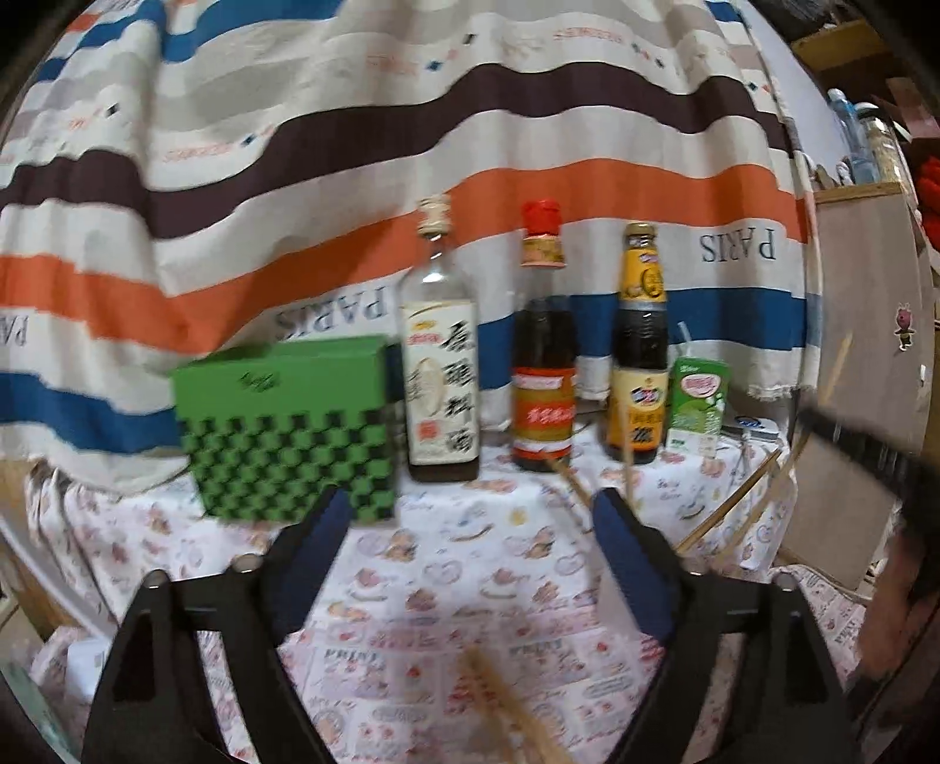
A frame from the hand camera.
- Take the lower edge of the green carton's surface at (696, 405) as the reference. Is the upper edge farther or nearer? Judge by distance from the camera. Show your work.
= Normal (right, down, forward): x=-0.61, y=0.16, z=-0.78
Result: Nearer.
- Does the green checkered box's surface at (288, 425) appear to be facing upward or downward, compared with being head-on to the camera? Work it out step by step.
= Normal (right, down, forward): x=0.18, y=0.22, z=-0.96
Result: Downward.
